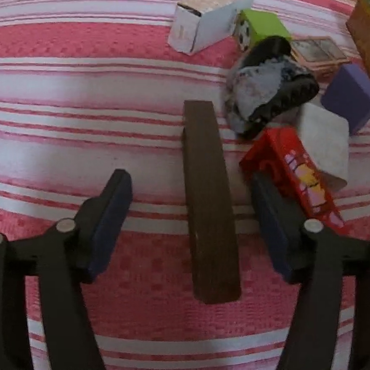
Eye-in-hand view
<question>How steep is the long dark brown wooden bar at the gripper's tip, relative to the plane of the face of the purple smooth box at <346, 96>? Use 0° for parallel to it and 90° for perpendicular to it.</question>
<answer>17°.</answer>
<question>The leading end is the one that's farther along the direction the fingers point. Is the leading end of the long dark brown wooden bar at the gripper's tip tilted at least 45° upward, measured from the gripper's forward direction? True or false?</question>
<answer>False.</answer>
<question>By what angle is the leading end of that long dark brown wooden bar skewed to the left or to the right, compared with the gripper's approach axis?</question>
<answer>Left by 4°.</answer>
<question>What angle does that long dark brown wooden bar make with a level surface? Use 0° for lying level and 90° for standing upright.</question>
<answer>2°.</answer>
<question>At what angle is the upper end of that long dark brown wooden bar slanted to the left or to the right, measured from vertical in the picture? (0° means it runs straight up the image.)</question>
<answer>Left by 6°.</answer>
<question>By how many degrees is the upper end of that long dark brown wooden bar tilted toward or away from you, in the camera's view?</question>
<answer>Away by 24°.</answer>
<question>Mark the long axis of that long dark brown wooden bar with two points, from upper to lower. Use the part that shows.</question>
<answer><197, 99> and <217, 303></answer>
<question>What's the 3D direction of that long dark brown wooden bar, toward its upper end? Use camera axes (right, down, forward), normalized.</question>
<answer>(-0.05, -0.91, 0.42)</answer>
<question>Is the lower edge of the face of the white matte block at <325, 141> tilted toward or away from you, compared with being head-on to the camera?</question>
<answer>Toward.</answer>
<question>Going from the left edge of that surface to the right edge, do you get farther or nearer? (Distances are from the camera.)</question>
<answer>Farther.</answer>
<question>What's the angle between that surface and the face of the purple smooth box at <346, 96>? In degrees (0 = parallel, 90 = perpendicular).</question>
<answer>89°.</answer>
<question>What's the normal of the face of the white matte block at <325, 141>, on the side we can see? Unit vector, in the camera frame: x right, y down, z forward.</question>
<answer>(0.14, -0.35, -0.92)</answer>
